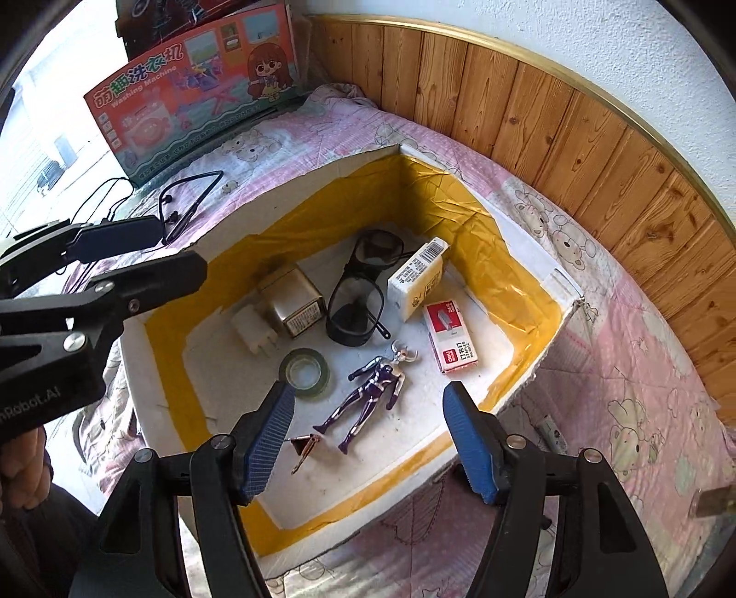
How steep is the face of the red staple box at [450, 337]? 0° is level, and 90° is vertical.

2 degrees

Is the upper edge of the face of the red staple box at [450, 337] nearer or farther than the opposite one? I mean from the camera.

Farther

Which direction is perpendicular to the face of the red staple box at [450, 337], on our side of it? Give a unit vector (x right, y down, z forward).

(-0.02, -0.47, -0.88)

